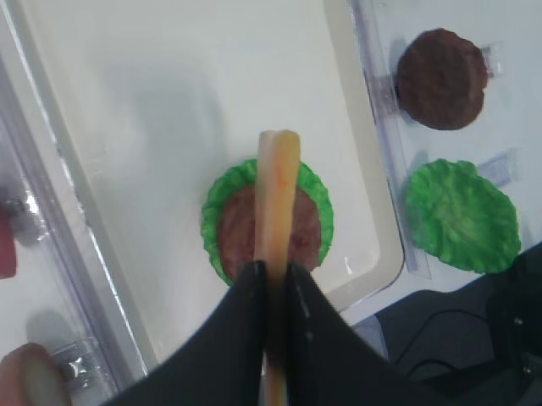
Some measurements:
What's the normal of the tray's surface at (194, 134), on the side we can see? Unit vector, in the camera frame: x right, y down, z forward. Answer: [0.38, 0.14, -0.91]
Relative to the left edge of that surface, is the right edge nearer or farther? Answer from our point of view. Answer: Farther
